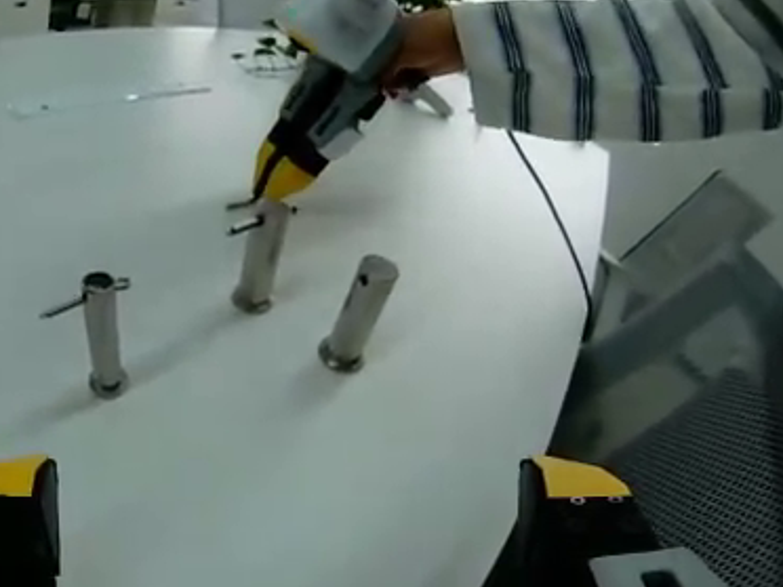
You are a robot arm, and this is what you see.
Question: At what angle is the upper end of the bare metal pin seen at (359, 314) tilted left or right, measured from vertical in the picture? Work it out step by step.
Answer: Ends: upper (384, 257); lower (334, 370)
Result: right by 24°

